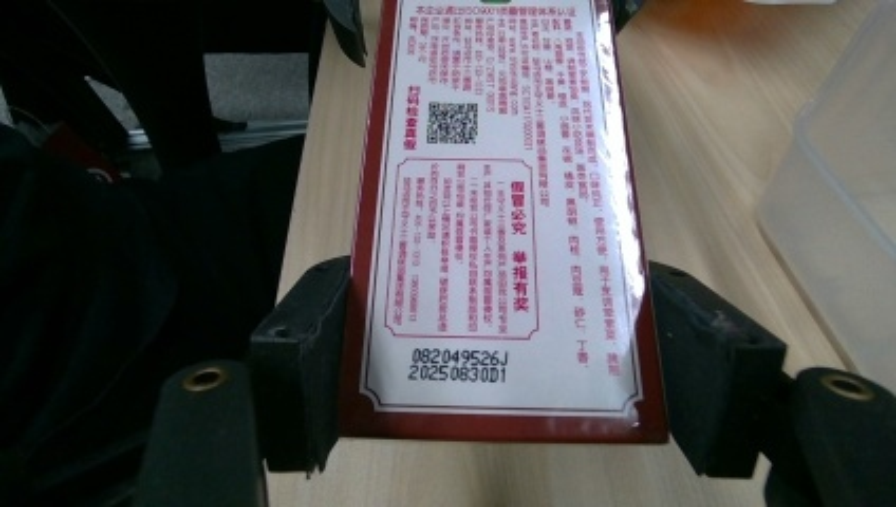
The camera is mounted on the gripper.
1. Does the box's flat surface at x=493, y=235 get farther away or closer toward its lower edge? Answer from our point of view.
Closer.
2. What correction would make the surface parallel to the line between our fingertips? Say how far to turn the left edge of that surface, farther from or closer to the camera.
Turn it closer to the camera by 1 degree.
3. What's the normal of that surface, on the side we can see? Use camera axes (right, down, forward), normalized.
[0.00, -0.39, -0.92]
